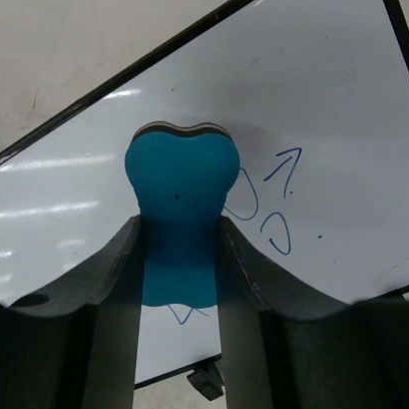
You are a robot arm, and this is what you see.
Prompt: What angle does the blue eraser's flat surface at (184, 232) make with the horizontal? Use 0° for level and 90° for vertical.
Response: 37°.

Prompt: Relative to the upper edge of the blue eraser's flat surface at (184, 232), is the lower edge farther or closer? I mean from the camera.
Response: Farther.

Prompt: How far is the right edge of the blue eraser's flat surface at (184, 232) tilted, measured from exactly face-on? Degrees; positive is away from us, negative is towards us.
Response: 1

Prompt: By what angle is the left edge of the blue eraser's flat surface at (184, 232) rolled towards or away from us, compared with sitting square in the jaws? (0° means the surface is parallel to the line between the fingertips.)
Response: 1° towards us.

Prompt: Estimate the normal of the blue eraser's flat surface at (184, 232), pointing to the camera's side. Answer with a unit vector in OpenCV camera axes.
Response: x=0.06, y=0.47, z=-0.88

